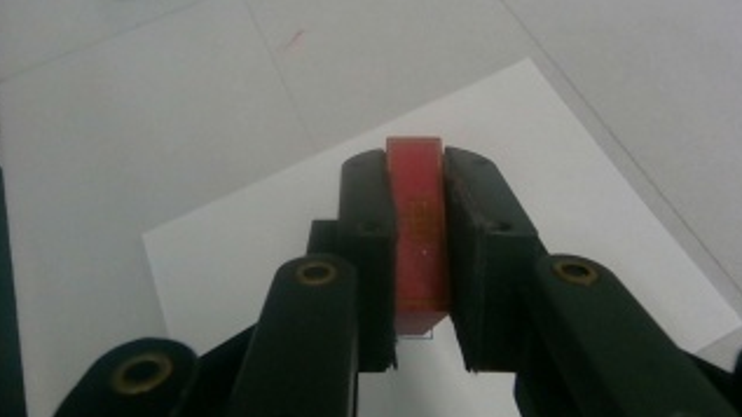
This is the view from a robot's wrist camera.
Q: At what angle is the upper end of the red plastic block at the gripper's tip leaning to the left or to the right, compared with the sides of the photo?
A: 4 deg to the left
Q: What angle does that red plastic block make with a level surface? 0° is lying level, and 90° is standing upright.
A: 2 deg
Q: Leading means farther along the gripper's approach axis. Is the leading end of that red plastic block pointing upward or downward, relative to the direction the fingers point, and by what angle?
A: 43 deg upward
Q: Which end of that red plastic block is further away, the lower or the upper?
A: The upper end
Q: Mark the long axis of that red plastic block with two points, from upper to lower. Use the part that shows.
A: <413, 138> and <425, 333>
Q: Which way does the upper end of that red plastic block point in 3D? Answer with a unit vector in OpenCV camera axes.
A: (-0.01, -0.91, 0.41)
